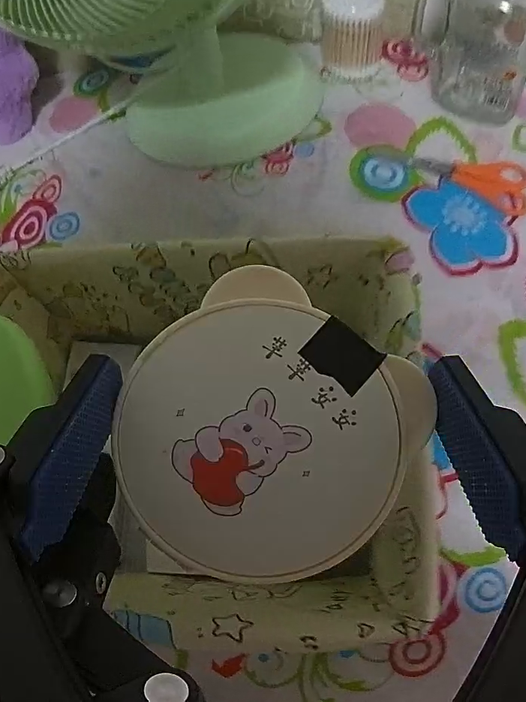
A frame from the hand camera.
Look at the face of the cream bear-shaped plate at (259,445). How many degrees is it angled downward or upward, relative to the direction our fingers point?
up by 39 deg
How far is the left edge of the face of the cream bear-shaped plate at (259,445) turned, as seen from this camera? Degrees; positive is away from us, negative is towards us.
5
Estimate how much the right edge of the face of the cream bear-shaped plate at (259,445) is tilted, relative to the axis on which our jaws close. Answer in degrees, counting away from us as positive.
-3
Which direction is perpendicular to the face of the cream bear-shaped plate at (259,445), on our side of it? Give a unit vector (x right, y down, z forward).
(-0.08, -0.18, -0.98)
